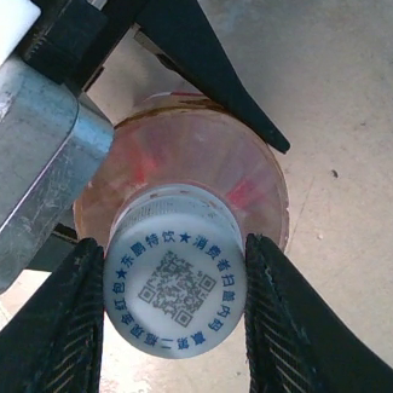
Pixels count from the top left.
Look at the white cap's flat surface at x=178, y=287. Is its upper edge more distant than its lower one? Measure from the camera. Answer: no
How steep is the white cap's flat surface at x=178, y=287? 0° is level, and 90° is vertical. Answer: 2 deg
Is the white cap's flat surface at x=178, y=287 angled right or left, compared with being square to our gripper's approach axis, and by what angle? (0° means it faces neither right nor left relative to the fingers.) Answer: 2 deg right
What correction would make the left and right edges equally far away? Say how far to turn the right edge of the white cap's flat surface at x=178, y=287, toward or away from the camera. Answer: turn it 2 deg toward the camera
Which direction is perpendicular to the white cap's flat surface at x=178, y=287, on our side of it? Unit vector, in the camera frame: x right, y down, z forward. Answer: x=0.07, y=0.23, z=-0.97
